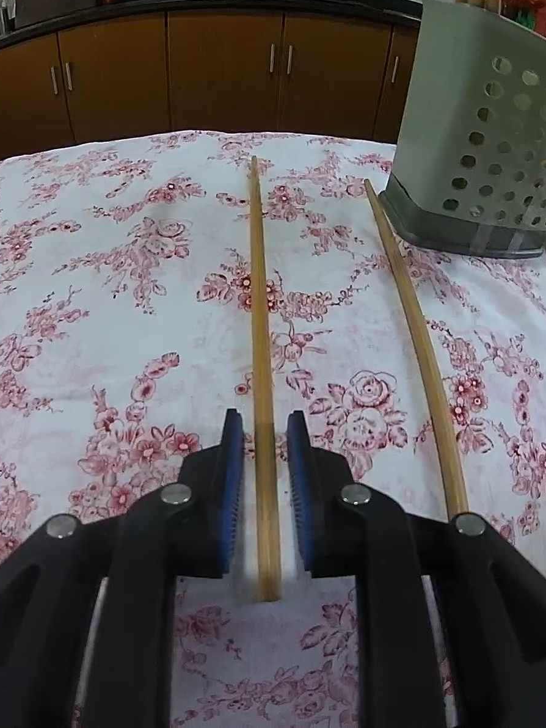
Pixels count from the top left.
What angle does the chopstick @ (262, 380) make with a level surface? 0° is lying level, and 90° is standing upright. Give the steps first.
Ends: lower (270, 601); upper (254, 157)
Axis, upper to lower (right, down, forward): (0.05, 0.83, -0.56)
Up: (0.08, -0.55, -0.83)
Result: 0°.
